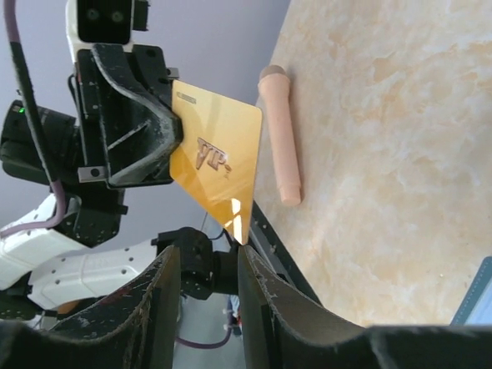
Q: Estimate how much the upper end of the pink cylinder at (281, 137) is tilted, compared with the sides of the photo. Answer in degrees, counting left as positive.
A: 9
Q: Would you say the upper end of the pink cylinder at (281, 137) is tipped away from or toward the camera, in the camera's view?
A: Away.
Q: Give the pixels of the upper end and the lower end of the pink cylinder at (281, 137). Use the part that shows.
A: (270, 65) and (292, 206)
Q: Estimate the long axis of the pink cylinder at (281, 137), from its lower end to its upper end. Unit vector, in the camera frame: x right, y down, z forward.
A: (-0.08, -0.87, 0.48)
